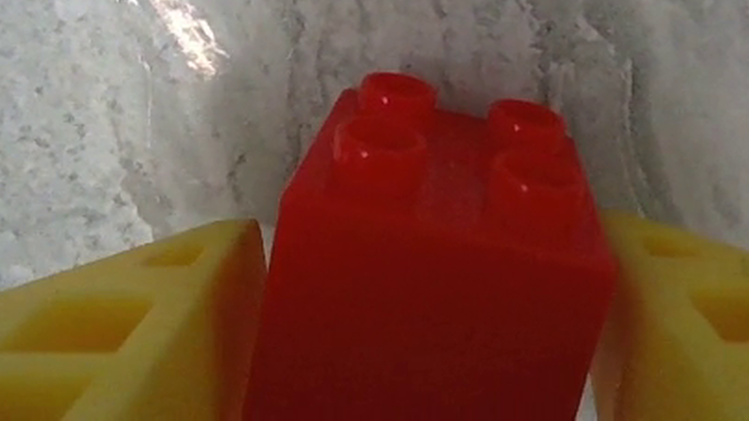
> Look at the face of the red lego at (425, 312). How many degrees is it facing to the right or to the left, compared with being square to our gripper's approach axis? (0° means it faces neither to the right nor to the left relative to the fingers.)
left by 2 degrees
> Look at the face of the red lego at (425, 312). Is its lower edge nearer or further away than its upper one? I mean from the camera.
further away
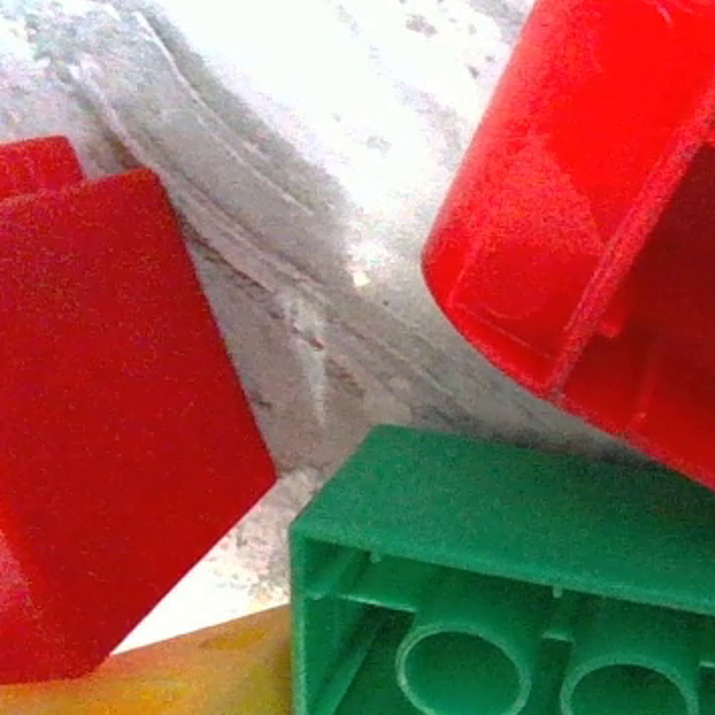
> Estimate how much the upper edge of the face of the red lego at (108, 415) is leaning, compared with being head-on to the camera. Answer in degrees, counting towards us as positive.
-5
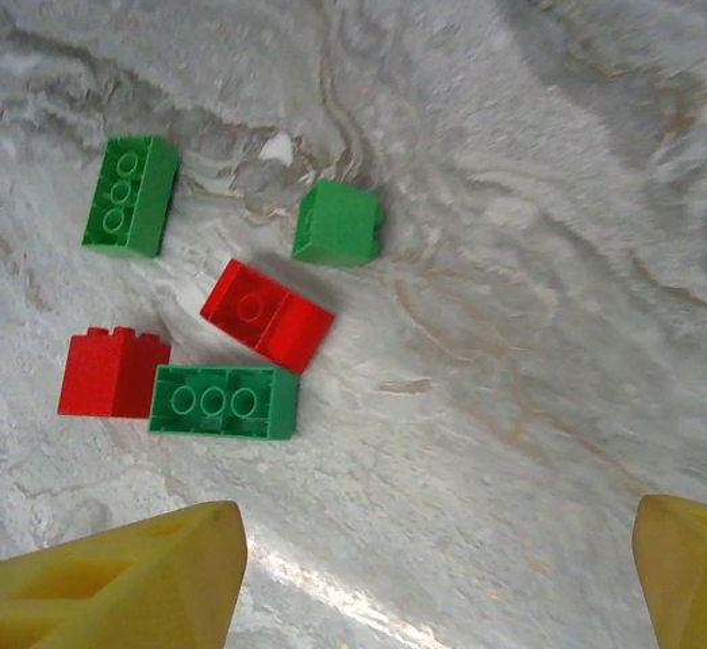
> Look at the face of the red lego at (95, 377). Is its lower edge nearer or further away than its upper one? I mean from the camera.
nearer
